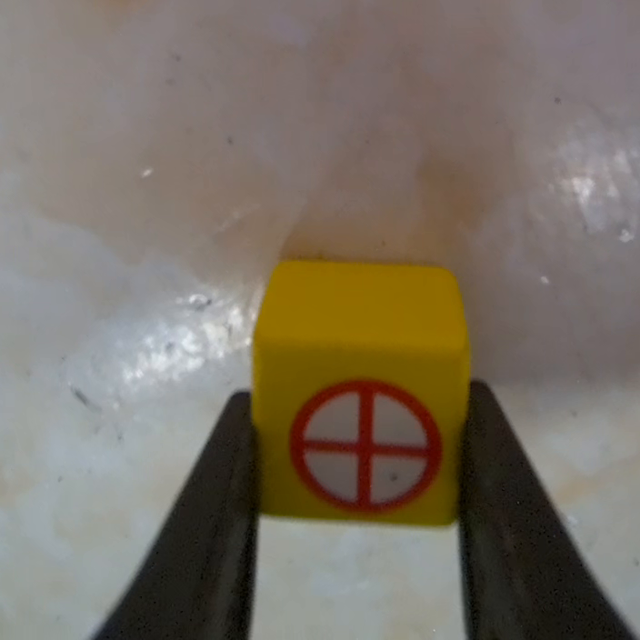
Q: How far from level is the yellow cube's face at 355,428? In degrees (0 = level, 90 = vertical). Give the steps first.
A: Normal (right, down, forward): x=-0.09, y=0.45, z=-0.89
Up: x=-0.10, y=0.56, z=-0.82
Result: 8 degrees
